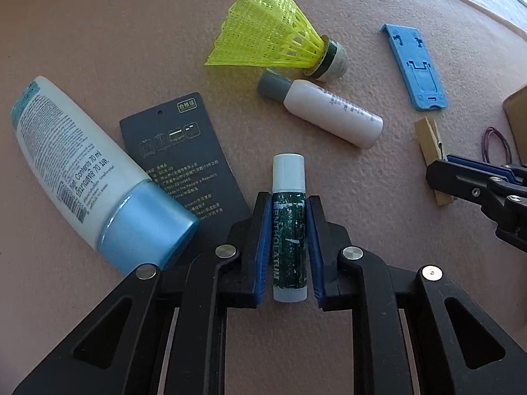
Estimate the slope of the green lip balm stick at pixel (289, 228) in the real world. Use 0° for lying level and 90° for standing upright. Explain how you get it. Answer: Ends: lower (289, 303); upper (289, 153)
Axis, upper to lower (right, down, forward): [-0.02, 0.99, -0.10]
Up: [0.12, -0.13, -0.98]
Result: 2 degrees
